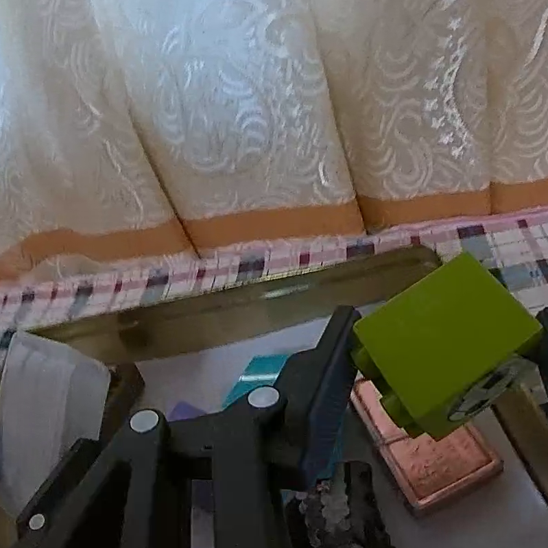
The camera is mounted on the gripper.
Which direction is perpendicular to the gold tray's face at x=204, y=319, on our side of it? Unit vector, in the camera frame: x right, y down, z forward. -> x=-0.01, y=0.44, z=-0.90
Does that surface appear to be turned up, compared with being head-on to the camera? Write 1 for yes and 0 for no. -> 0
